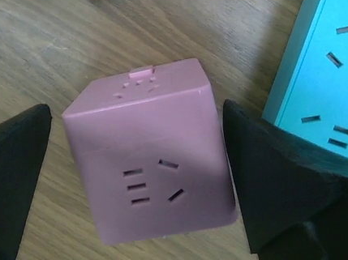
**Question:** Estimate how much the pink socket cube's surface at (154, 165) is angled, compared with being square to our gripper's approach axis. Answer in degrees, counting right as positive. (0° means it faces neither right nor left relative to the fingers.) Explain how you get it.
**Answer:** Normal (right, down, forward): (0.04, 0.37, -0.93)
Fingers: (-0.05, -0.87, 0.48)
Result: -3

